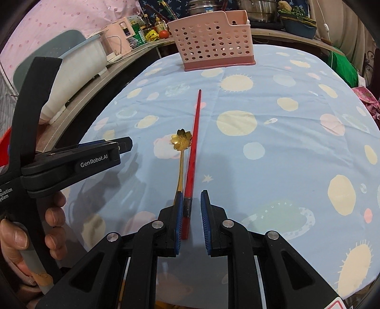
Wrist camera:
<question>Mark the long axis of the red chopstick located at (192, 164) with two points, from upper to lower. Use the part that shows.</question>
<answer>(200, 89) and (183, 239)</answer>
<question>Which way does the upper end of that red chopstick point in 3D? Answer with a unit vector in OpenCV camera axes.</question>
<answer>x=0.10, y=-0.80, z=0.59</answer>
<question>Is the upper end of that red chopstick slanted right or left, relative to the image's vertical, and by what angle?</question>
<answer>right by 6 degrees</answer>
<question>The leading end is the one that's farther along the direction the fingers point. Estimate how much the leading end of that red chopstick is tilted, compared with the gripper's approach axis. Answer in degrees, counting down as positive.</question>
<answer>-41</answer>
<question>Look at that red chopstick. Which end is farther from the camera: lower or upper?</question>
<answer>upper</answer>
